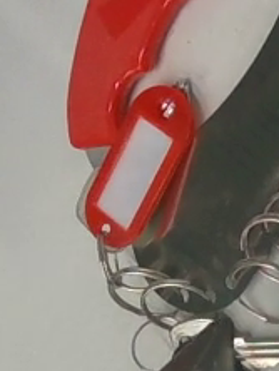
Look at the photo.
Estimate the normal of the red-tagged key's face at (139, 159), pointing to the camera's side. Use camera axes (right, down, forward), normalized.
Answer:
(-0.63, 0.02, -0.78)
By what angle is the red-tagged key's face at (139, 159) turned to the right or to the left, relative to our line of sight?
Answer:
39 degrees to the left
